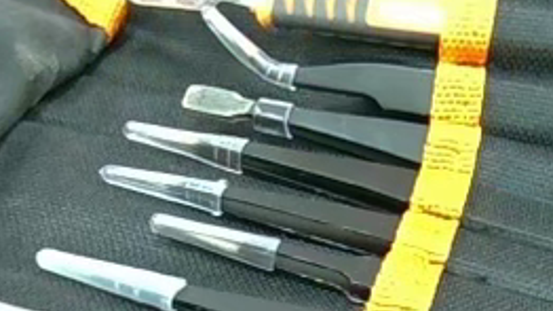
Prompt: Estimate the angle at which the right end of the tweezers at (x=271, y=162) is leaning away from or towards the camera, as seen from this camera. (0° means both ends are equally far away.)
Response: 17 deg towards the camera.

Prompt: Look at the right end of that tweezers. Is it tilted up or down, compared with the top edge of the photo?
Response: Down.

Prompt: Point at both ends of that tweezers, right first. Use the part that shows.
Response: (x=412, y=192) and (x=124, y=130)

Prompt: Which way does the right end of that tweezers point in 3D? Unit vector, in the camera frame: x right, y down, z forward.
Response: [0.94, 0.18, -0.29]

